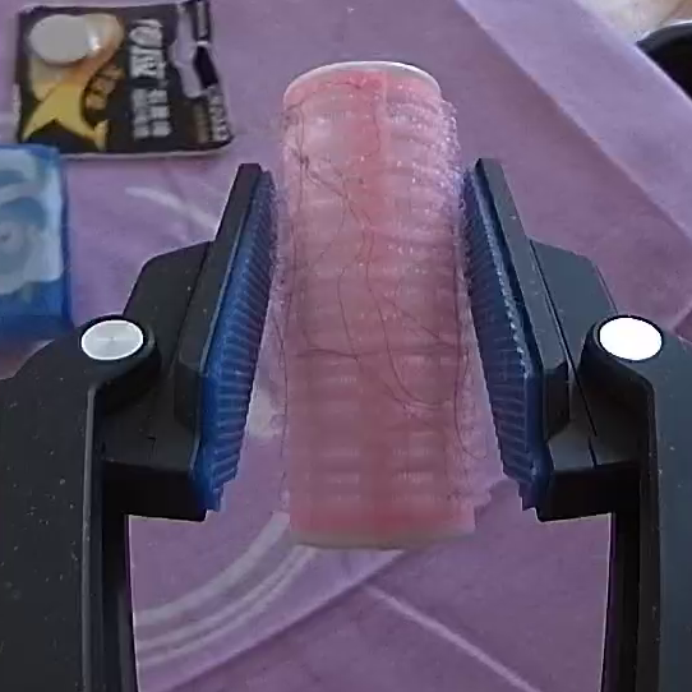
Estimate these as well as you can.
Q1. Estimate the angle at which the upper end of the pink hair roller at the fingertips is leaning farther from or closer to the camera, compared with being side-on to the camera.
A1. 7 degrees farther

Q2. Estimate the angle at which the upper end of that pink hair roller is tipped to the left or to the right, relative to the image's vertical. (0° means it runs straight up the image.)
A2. 2 degrees left

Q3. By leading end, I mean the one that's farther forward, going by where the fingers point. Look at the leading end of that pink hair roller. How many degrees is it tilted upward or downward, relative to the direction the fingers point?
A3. 46 degrees up

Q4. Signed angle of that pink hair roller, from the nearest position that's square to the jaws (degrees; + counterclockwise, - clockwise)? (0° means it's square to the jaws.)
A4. 2

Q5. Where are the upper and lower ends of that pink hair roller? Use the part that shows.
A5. [366, 62] and [383, 551]

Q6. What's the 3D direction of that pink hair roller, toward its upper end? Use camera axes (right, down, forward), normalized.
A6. (-0.02, -1.00, 0.07)

